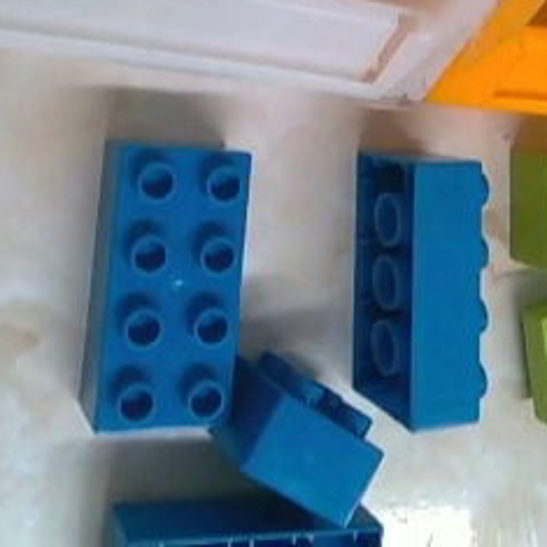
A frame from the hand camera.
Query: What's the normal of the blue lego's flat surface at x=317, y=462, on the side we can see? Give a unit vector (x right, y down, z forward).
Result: (0.33, 0.22, -0.92)
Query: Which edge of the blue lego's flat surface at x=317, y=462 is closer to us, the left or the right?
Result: Left.
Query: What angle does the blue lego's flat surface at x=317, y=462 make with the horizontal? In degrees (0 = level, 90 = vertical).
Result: 2 degrees.
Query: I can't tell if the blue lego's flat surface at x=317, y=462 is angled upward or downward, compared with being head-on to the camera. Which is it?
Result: Down.
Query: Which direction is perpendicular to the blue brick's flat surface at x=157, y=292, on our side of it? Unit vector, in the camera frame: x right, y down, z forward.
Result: (0.35, 0.17, -0.92)
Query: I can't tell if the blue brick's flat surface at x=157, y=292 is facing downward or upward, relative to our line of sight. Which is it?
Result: Down.
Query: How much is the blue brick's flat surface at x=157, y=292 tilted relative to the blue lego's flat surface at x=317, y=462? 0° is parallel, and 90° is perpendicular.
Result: 3 degrees.
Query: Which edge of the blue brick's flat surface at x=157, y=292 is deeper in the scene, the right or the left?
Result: Right.
